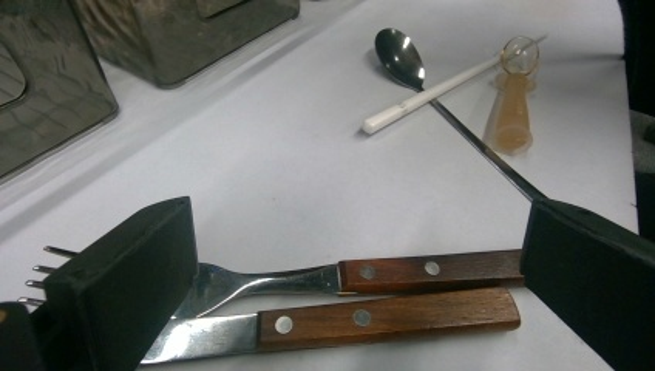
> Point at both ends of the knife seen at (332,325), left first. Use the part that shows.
(144,346) and (515,303)
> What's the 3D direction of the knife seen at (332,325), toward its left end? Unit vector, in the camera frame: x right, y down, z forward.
[-0.99, 0.07, -0.10]
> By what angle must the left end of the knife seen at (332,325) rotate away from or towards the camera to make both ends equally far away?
turn it away from the camera by 6°
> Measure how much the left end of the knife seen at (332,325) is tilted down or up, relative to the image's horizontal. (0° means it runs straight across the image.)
down by 7°
